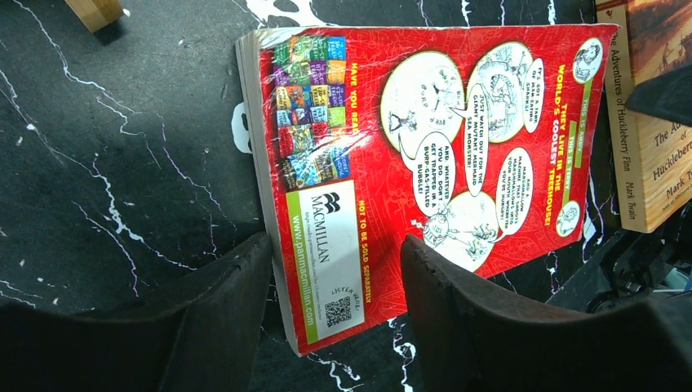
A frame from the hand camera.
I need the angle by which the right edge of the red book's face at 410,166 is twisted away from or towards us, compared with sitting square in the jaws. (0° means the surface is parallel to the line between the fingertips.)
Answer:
Away by 26 degrees
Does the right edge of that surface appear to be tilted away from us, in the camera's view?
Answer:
Yes
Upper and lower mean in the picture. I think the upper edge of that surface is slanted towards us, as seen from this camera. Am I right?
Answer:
Yes
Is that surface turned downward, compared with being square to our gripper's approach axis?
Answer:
No
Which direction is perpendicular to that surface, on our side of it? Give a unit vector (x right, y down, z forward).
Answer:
[0.46, 0.22, -0.86]
